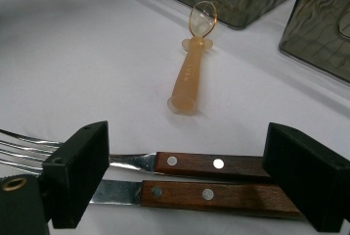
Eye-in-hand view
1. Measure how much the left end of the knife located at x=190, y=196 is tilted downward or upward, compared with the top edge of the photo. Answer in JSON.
{"direction": "up", "degrees": 4}
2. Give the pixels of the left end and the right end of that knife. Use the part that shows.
x=92, y=189 and x=300, y=204
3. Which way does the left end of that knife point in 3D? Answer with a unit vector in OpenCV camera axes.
(-0.99, -0.02, 0.10)
